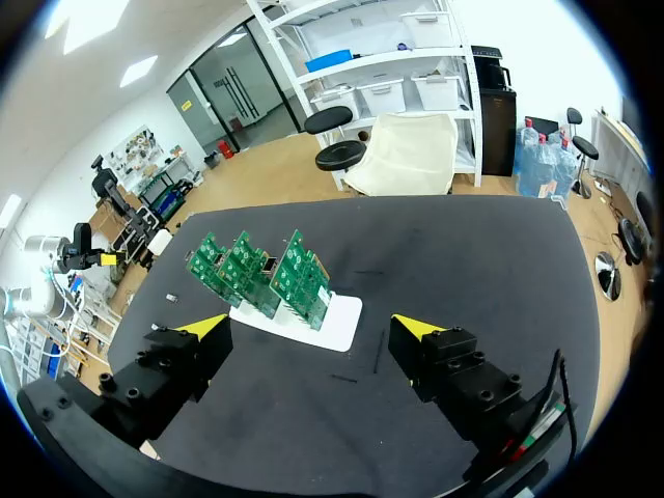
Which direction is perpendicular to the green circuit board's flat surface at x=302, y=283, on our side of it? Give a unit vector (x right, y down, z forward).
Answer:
(0.89, 0.11, -0.45)
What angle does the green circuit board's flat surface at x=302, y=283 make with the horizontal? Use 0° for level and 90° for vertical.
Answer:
88 deg.
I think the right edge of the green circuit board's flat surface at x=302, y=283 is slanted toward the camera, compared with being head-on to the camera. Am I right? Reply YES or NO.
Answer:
NO
